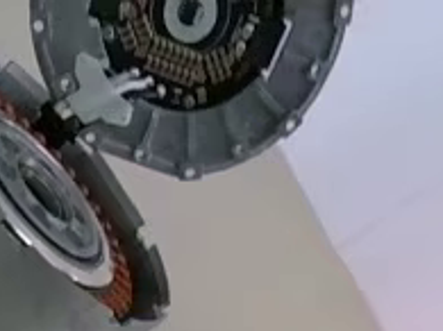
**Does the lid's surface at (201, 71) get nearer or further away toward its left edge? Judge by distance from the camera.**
nearer

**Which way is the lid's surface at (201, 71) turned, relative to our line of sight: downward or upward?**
down

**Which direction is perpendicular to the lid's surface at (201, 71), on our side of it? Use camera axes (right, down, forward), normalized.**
[0.20, 0.27, -0.94]

